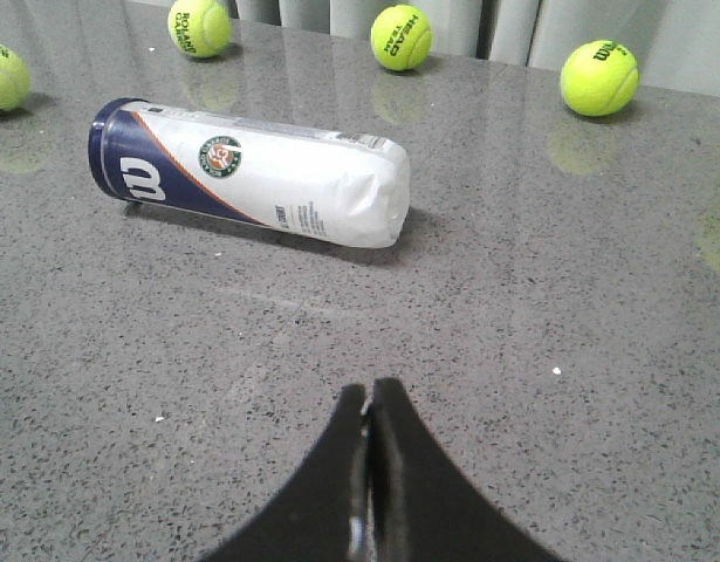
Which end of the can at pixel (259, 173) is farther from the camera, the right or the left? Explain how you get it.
Ends: left (88, 144); right (410, 199)
Axis, right to left (right, down, forward): (-0.95, -0.20, 0.25)
Result: The left end.
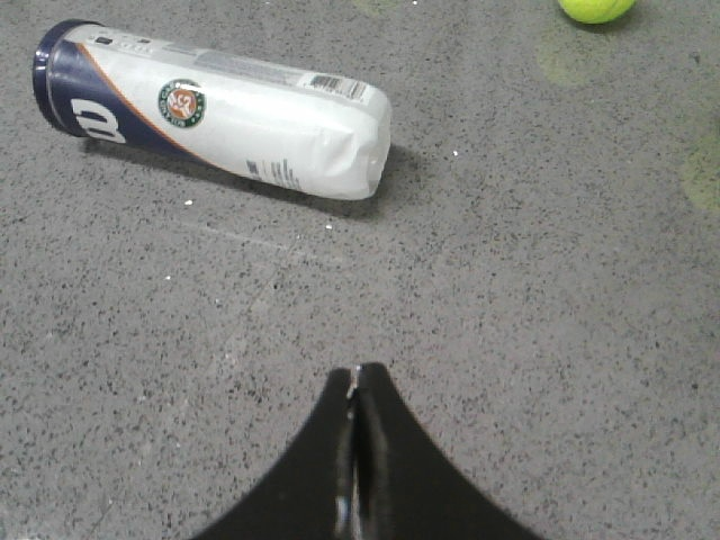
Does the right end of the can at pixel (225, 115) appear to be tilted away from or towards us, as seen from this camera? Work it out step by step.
Ends: right (387, 154); left (32, 69)
Axis, left to right (right, down, forward): (0.96, 0.26, -0.14)
Result: Towards us.
